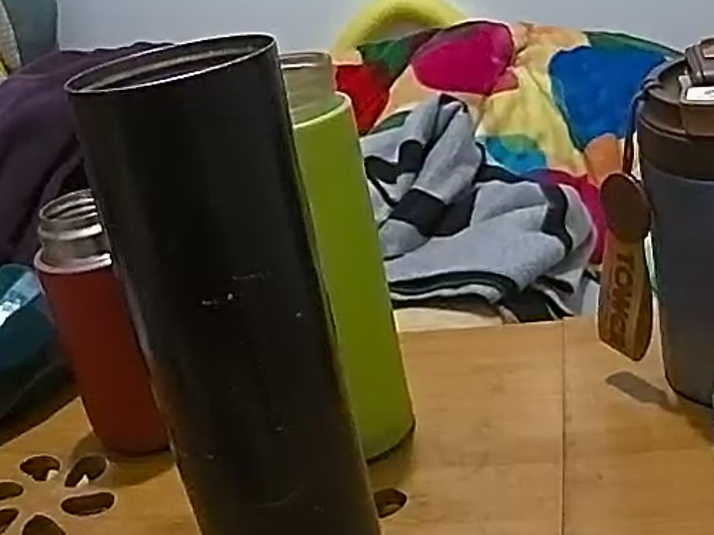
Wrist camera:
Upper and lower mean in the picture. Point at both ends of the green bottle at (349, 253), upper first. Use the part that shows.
(307, 50) and (392, 455)
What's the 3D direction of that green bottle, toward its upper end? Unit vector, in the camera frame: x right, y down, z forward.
(-0.19, -0.89, -0.41)
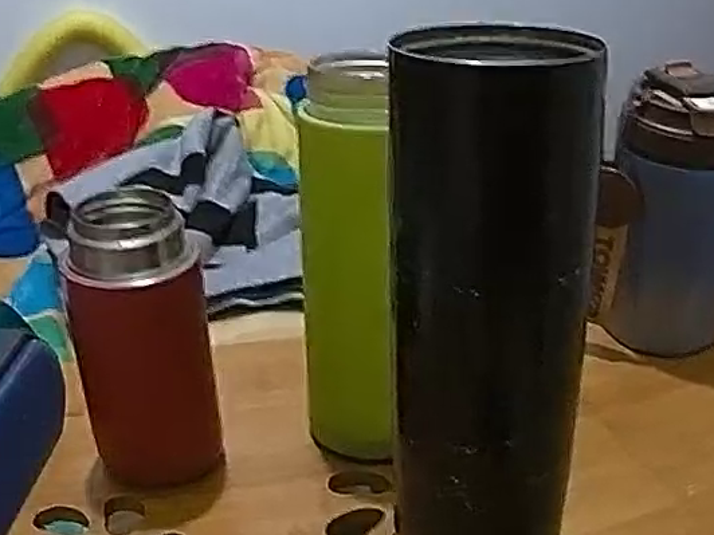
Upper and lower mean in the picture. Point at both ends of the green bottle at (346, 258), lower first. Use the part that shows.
(357, 461) and (338, 54)
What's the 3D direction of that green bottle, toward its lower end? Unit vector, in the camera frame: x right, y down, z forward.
(0.03, 0.90, 0.42)
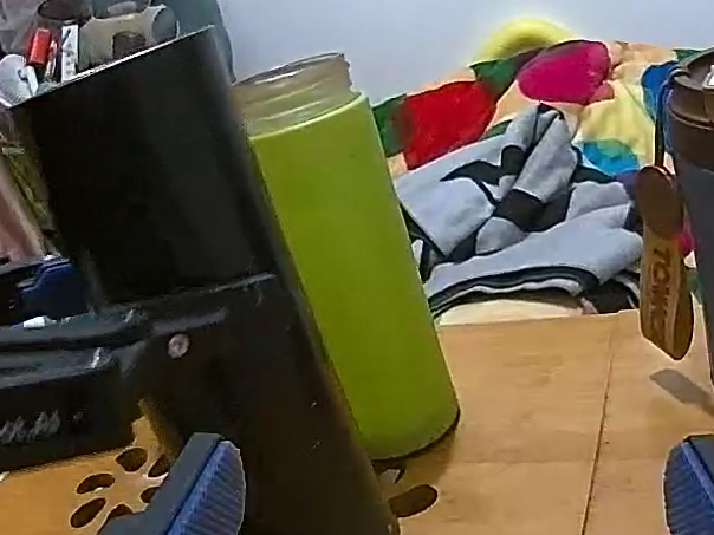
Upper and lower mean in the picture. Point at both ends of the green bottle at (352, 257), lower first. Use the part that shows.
(424, 448) and (284, 64)
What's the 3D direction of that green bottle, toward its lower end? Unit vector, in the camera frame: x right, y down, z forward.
(0.32, 0.88, 0.36)
